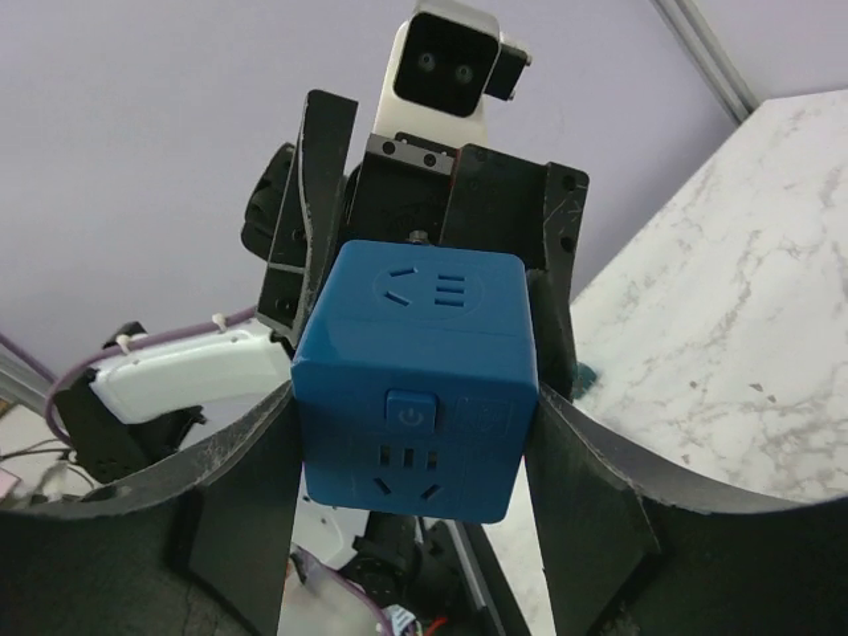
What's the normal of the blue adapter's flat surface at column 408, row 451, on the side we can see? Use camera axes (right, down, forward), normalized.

(-0.10, 0.51, -0.85)

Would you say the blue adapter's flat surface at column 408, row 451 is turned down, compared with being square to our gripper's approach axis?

No.

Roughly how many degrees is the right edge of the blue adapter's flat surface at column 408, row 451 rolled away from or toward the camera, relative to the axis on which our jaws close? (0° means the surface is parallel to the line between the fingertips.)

Toward by 6°.

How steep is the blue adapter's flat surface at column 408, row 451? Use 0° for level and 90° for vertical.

88°.

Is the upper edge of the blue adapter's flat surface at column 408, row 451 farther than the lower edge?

No.

